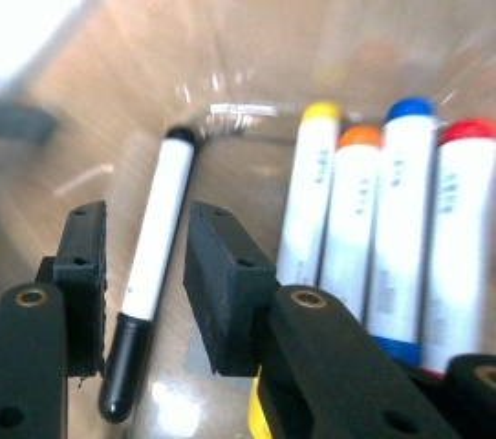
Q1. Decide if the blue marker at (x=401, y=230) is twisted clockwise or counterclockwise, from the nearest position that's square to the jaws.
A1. Clockwise

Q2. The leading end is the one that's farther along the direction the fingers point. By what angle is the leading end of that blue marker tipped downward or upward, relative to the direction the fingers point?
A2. Upward by 65°

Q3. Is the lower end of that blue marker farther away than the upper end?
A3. No

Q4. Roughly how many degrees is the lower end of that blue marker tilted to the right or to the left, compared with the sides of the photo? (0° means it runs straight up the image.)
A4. To the left by 5°

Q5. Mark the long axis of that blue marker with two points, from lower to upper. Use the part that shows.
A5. (x=389, y=359) and (x=413, y=98)

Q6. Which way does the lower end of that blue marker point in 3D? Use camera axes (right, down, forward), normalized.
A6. (-0.13, 0.98, -0.17)

